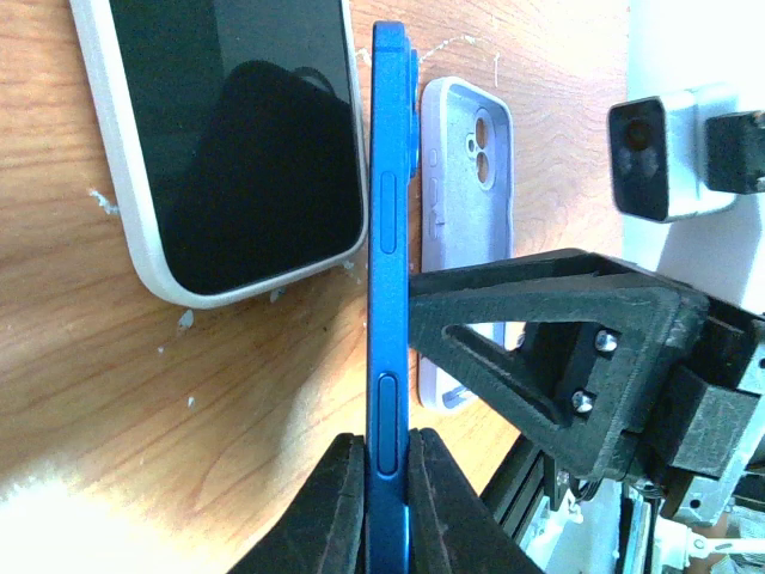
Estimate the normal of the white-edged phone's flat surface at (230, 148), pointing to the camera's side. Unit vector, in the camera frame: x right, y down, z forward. [0.80, 0.08, -0.59]
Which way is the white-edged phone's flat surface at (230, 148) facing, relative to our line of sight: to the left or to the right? To the right
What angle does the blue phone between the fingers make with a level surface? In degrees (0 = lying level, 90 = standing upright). 12 degrees
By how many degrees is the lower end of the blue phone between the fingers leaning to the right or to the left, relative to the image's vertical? 1 degree to the left
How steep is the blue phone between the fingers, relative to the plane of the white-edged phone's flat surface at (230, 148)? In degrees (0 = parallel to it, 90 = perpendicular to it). 13 degrees
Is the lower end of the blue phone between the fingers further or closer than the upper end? Closer
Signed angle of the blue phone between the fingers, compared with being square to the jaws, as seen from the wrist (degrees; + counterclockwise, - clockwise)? -2
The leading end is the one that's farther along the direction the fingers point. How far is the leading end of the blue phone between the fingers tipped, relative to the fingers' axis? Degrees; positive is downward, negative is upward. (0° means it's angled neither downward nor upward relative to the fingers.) -50
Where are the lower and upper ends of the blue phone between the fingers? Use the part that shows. (382, 573) and (394, 22)
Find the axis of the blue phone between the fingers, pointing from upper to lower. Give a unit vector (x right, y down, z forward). [-0.02, 0.96, -0.27]
